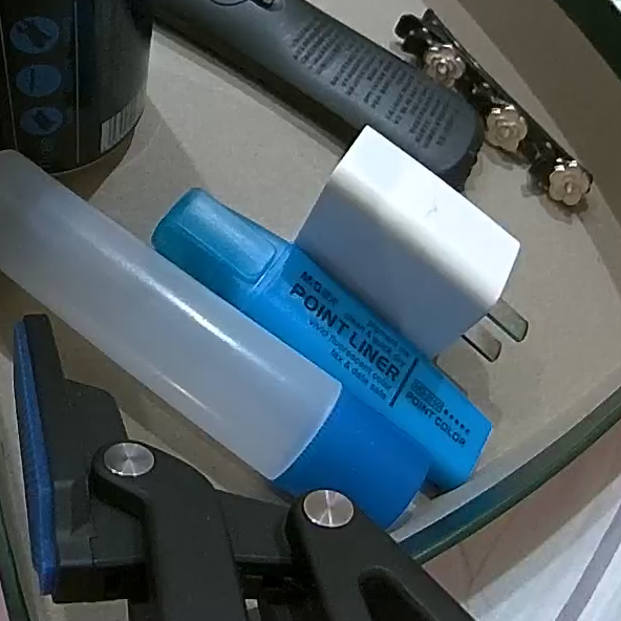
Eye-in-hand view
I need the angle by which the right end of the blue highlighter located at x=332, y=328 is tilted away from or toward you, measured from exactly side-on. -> 9 degrees away from me
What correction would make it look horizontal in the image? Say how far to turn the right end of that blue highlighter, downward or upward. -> turn it 37 degrees upward
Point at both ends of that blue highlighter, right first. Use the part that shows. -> x=487, y=450 and x=168, y=209
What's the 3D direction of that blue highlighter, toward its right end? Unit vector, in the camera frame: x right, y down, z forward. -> [0.81, 0.58, 0.10]
